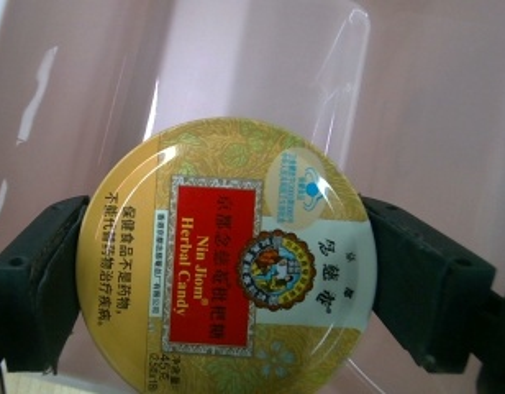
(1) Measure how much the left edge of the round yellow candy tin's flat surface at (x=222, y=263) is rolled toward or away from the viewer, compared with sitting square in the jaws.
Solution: away from the viewer by 2°
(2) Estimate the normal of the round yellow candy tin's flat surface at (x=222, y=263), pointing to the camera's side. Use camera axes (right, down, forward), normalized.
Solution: (0.17, -0.05, -0.99)
